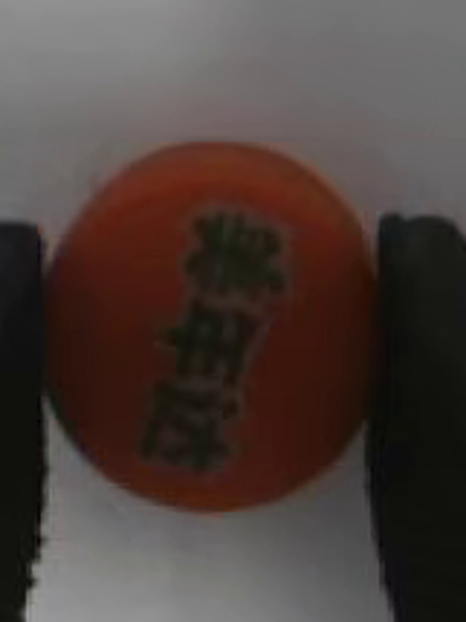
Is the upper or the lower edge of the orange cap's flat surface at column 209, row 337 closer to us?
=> upper
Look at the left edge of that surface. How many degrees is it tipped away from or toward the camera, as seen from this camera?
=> 2° away
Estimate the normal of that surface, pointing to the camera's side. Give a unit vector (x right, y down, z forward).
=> x=-0.02, y=0.31, z=-0.95
